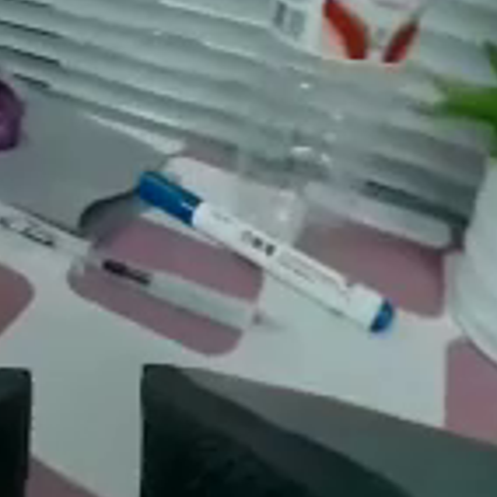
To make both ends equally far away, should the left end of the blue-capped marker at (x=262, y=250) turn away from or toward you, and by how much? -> turn it 14 deg toward me
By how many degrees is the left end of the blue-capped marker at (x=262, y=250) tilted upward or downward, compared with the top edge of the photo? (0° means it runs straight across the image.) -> 30 deg up
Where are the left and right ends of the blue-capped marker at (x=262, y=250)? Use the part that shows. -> (x=140, y=180) and (x=391, y=323)
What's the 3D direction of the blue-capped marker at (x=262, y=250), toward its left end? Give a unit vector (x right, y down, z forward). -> [-0.84, -0.48, 0.26]
